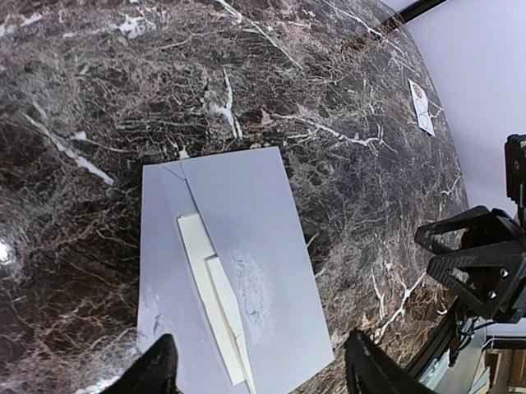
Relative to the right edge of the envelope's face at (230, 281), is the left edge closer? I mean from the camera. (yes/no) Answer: yes
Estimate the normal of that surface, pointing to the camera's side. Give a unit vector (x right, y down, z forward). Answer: (0.55, -0.18, -0.82)
